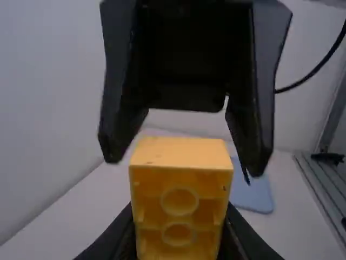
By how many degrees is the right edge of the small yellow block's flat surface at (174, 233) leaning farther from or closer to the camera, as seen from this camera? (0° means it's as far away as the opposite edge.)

3° closer to the camera.

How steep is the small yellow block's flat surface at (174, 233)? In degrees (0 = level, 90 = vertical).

90°.

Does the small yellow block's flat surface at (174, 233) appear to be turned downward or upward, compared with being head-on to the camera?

Downward.

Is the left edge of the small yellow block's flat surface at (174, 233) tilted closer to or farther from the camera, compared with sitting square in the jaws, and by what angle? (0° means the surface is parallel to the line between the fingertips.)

1° farther from the camera.

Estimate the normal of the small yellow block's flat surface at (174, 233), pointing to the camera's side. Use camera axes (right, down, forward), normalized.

x=-0.04, y=0.36, z=-0.93

